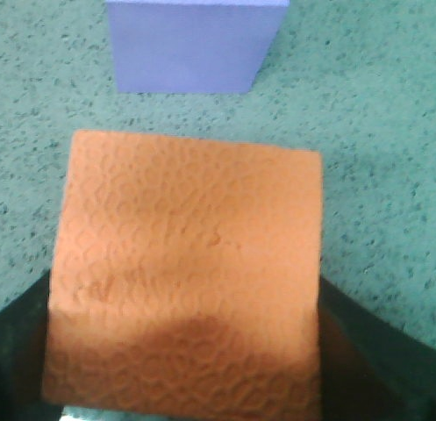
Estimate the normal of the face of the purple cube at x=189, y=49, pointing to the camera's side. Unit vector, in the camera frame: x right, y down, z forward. (0.04, 0.98, -0.21)
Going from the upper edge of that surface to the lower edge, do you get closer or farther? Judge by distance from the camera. Farther.
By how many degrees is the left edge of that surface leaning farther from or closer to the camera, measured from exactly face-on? 3° closer.
